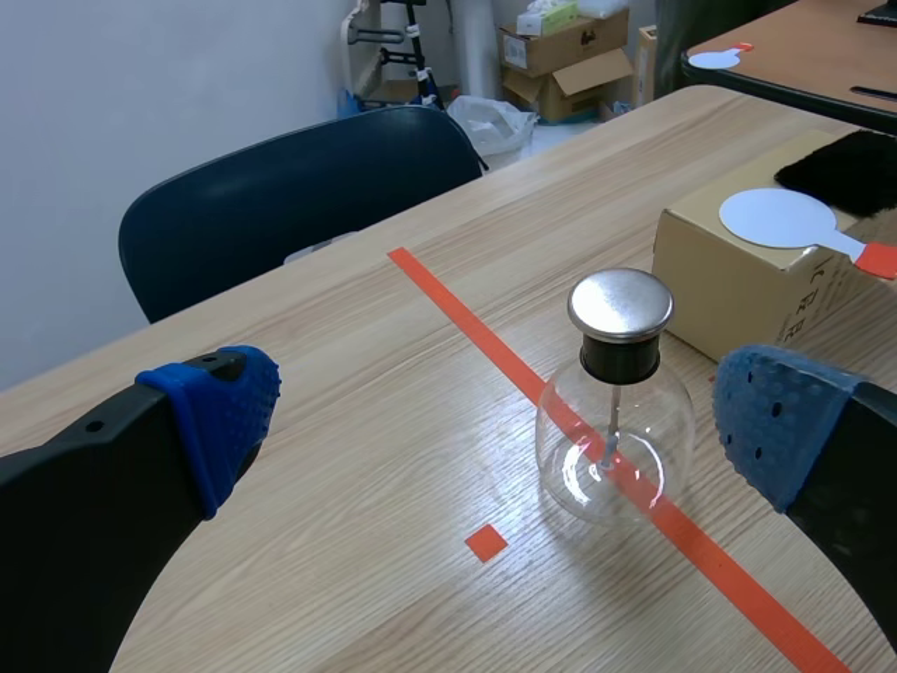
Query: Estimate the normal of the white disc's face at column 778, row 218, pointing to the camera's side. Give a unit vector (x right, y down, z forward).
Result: [-0.13, -0.66, -0.74]
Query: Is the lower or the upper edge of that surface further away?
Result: the upper edge
